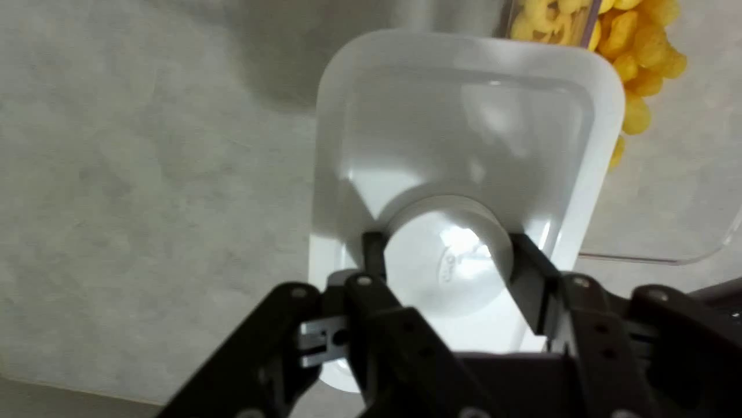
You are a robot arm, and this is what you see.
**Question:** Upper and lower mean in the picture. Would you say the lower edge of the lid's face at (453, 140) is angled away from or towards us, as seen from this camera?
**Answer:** Away from us.

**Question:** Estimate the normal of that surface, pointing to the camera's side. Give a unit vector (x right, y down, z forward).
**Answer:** (0.03, 0.37, -0.93)

